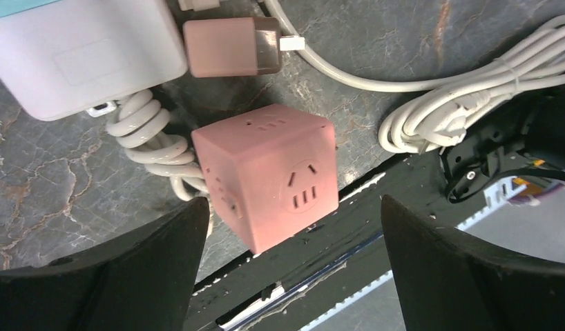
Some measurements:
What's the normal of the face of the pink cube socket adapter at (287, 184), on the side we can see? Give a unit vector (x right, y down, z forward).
[0.50, 0.24, -0.83]
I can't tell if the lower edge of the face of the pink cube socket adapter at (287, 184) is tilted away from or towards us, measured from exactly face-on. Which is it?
away
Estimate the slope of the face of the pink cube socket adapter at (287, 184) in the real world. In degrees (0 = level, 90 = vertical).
19°
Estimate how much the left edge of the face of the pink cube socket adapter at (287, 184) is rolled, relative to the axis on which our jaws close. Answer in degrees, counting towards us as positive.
33
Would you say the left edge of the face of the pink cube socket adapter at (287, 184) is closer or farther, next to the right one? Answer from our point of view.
closer
